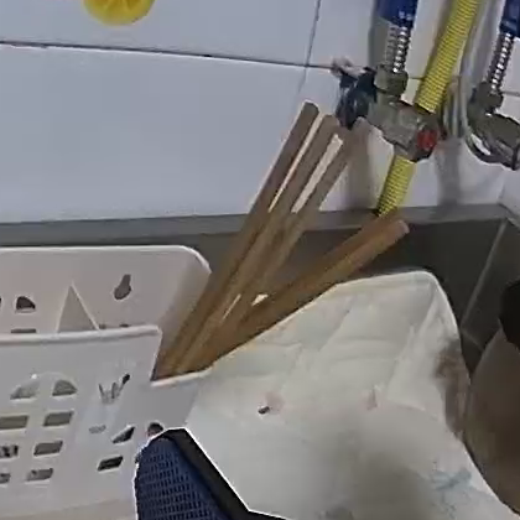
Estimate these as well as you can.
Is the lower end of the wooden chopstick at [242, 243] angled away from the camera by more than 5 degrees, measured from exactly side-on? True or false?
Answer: True.
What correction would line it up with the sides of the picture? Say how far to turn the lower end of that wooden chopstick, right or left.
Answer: Turn it right by 29 degrees.
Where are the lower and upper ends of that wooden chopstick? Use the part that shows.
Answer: [161, 378] and [313, 103]
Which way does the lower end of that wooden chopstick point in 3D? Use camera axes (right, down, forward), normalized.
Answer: (-0.48, 0.79, 0.39)
